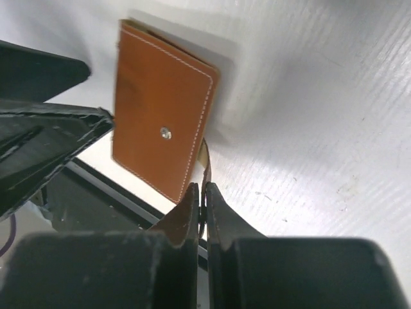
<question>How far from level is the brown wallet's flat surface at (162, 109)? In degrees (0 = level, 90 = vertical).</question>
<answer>3°</answer>
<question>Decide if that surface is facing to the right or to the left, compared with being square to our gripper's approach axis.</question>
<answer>To the left</answer>
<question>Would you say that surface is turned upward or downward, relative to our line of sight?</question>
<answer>Downward</answer>
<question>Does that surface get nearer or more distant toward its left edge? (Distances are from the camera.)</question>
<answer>More distant</answer>
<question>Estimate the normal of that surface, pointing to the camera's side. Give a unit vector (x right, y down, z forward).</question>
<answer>x=-0.47, y=0.42, z=-0.77</answer>
